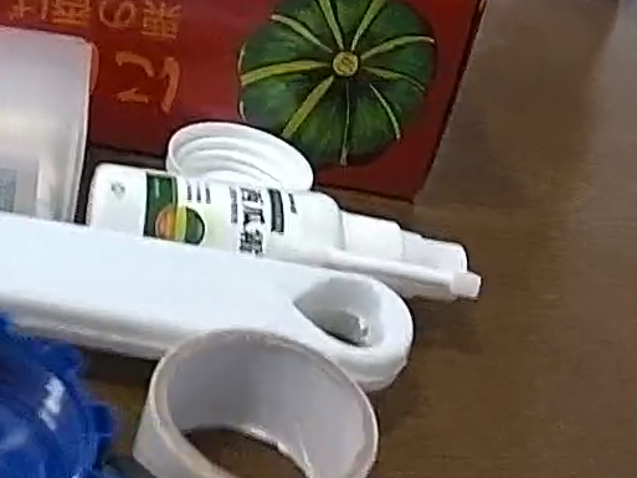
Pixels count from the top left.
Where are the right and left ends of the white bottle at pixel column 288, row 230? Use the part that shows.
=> column 482, row 276 and column 90, row 187
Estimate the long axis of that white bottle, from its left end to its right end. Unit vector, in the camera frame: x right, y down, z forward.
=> x=0.94, y=0.20, z=0.28
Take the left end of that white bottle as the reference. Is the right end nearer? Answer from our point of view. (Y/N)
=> N
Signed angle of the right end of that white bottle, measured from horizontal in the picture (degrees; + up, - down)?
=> -13
